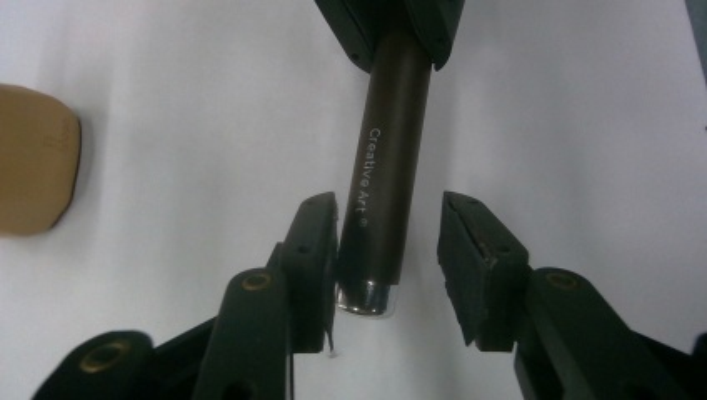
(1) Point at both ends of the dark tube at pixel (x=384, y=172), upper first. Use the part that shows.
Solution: (x=410, y=20) and (x=358, y=314)
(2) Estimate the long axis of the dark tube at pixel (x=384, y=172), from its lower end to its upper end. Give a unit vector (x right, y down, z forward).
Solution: x=0.18, y=-0.97, z=0.14
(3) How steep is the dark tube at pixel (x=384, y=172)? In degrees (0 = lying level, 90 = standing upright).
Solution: 1°
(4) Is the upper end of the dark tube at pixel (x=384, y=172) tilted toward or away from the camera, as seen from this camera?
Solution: away
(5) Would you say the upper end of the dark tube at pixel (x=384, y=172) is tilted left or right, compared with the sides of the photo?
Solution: right
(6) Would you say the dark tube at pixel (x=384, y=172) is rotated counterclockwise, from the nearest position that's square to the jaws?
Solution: no
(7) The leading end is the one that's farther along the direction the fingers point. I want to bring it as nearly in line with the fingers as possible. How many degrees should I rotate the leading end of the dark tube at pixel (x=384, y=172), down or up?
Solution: turn it down by 64°
